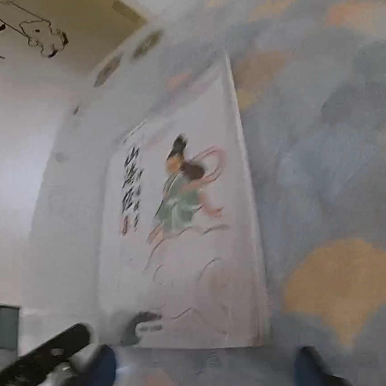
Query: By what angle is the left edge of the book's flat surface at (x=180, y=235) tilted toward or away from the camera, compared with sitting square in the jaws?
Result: away from the camera by 37°
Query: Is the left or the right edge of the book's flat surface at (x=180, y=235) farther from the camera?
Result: the left edge
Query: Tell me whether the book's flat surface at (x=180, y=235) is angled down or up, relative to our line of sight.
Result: up
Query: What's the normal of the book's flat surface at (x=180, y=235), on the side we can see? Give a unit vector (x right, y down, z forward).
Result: x=-0.62, y=-0.38, z=-0.68
